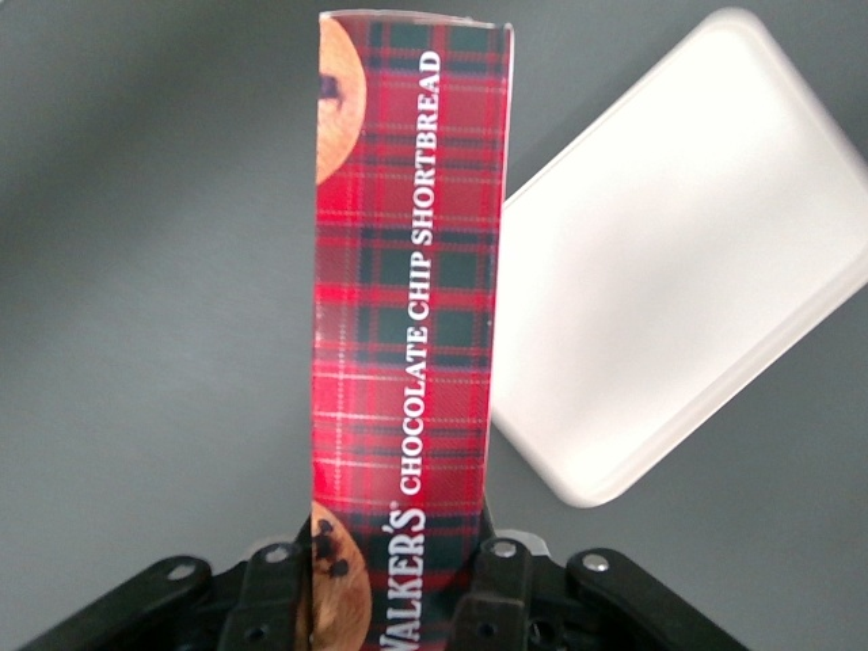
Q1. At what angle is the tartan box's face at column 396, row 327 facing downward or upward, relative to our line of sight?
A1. Down by 3 deg.

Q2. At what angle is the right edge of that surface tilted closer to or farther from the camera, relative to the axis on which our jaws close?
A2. Farther by 1 deg.

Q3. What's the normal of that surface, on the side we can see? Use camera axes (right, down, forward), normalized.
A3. x=0.01, y=0.05, z=-1.00

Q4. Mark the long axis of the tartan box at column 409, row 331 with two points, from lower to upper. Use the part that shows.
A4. column 393, row 649 and column 425, row 14

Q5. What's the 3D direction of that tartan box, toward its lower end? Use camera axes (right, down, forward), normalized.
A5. x=-0.05, y=1.00, z=0.05

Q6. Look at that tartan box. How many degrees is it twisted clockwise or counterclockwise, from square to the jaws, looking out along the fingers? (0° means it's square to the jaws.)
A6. CW by 4 deg.

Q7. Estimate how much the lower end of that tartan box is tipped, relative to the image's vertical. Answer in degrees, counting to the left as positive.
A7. 3

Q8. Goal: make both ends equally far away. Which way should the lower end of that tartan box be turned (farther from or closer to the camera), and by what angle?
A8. Turn it closer to the camera by 5 deg.

